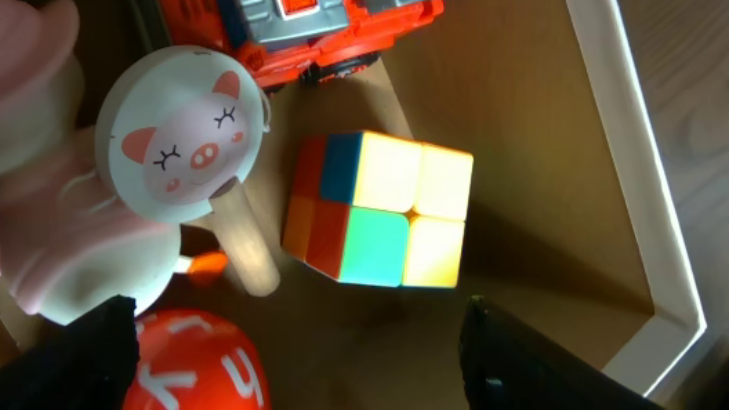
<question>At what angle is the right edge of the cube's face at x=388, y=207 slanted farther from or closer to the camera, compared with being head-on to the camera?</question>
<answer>farther from the camera by 32 degrees</answer>
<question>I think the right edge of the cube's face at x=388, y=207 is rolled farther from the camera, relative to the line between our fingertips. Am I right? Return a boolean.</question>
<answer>true</answer>
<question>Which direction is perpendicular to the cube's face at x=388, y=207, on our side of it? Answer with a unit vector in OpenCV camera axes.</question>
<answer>[0.48, 0.10, -0.87]</answer>
